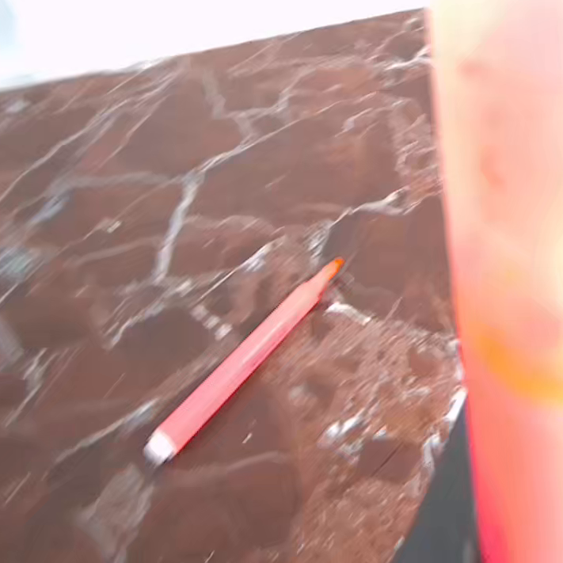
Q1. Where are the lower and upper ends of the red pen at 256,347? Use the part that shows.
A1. 149,459 and 341,259

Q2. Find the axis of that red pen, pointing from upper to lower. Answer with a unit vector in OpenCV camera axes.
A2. x=-0.68, y=0.66, z=-0.32

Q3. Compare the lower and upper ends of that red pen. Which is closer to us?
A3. Lower.

